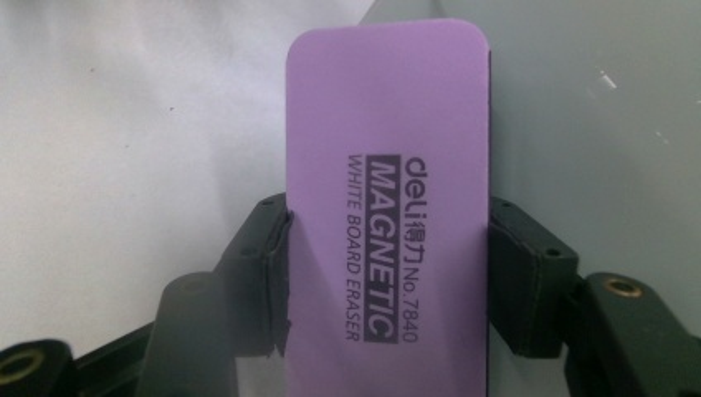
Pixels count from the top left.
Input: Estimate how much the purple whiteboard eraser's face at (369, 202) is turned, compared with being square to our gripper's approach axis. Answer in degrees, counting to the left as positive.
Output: 8
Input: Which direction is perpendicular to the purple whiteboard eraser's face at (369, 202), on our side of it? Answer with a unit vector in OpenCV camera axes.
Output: (-0.13, 0.12, -0.98)
